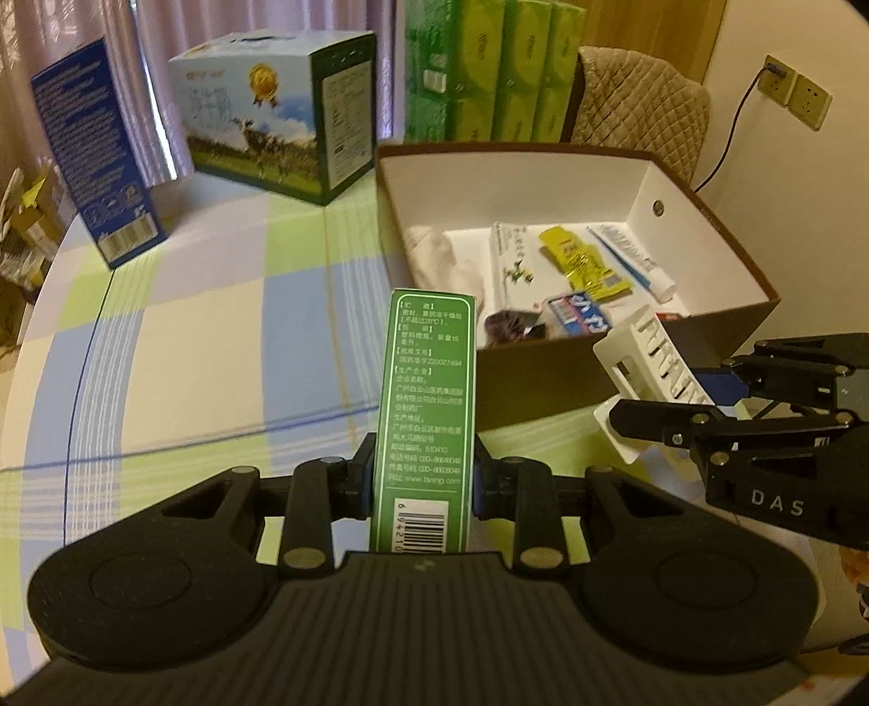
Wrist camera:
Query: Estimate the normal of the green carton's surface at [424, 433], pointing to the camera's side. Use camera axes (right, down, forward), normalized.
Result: (0.08, -0.34, -0.94)
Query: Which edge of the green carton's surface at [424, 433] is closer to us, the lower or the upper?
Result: lower
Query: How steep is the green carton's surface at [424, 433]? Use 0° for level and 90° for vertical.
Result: 14°
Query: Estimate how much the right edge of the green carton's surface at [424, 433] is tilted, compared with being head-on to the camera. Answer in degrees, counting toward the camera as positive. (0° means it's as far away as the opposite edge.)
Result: -4
